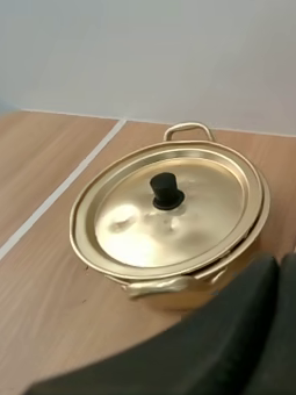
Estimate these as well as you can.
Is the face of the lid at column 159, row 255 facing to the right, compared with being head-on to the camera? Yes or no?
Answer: No
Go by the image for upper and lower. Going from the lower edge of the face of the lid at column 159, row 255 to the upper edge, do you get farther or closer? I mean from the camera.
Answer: Farther
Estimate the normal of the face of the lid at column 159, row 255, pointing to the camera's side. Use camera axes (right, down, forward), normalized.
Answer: [-0.30, -0.68, -0.67]
